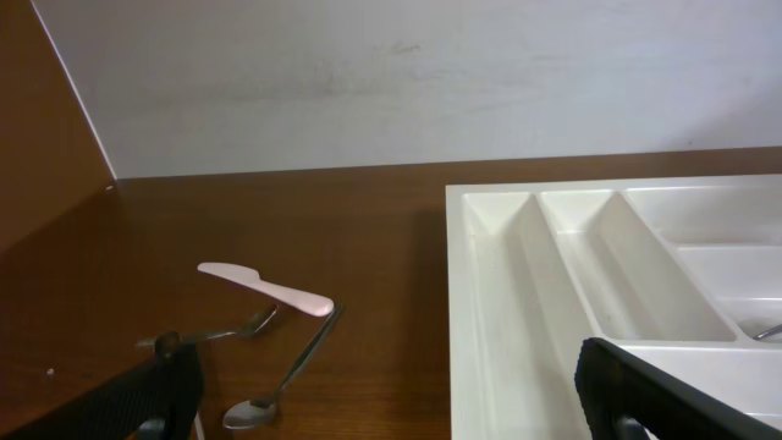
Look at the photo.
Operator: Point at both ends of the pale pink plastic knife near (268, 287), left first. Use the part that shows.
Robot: (201, 260) and (331, 312)
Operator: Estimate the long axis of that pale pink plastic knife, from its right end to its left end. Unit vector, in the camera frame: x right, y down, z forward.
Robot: [-0.84, -0.18, 0.51]
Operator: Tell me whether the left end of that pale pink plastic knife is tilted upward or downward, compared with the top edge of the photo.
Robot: Up
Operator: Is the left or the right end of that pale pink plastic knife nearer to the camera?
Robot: Right
